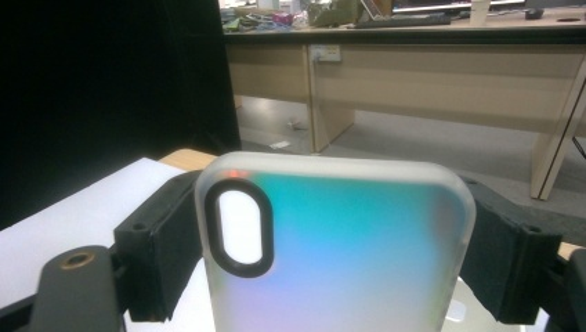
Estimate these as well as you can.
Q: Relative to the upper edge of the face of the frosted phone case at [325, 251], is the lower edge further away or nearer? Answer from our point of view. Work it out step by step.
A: Normal (right, down, forward): [-0.07, 0.35, -0.93]
Result: Further away.
